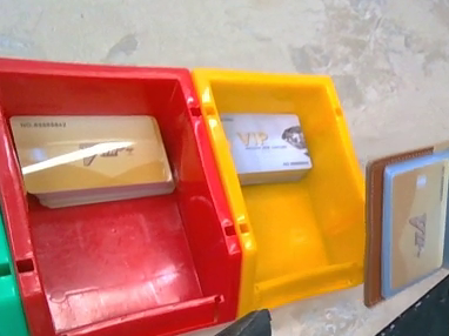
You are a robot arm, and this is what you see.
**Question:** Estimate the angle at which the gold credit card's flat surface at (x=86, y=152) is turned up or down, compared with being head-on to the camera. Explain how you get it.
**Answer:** Normal (right, down, forward): [0.29, -0.38, -0.88]
Result: up by 24 deg

